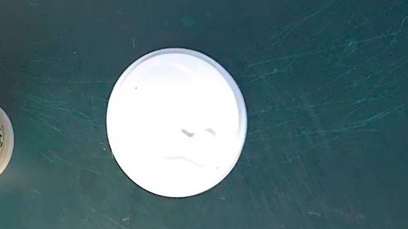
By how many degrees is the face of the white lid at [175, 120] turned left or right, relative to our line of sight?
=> 0 degrees.
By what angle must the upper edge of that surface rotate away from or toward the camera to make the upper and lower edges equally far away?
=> Turn it 6 degrees toward the camera.
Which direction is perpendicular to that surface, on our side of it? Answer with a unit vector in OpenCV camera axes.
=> x=0.06, y=-0.11, z=-0.99
